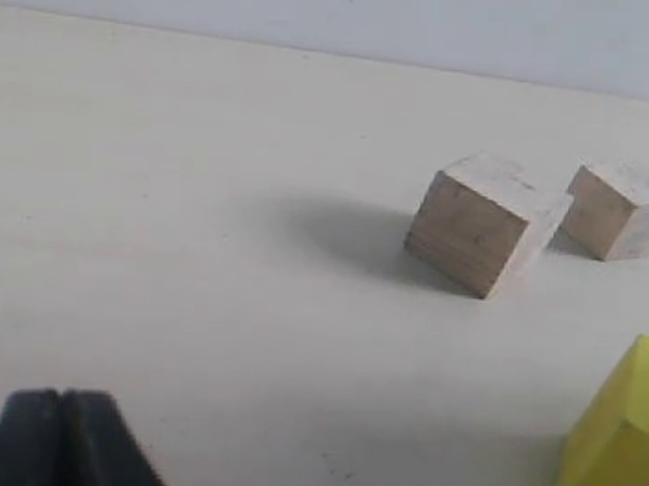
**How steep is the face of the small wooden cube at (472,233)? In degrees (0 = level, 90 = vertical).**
90 degrees

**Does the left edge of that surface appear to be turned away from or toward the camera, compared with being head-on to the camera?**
away

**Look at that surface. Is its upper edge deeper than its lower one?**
no

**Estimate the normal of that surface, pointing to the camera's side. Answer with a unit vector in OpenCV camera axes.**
x=-0.58, y=0.30, z=-0.76

